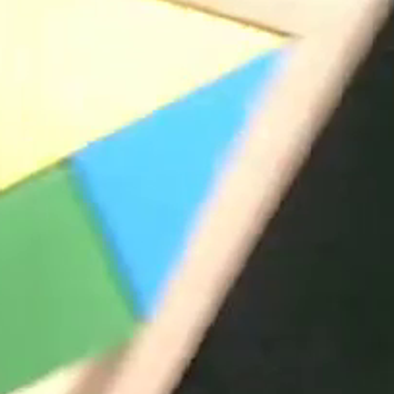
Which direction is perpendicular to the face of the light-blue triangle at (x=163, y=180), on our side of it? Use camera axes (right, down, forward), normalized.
[0.48, 0.34, -0.81]
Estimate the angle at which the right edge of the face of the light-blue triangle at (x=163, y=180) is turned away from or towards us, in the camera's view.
away by 29°
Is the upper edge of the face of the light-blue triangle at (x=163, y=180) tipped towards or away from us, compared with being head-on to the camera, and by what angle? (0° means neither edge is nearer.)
towards by 22°
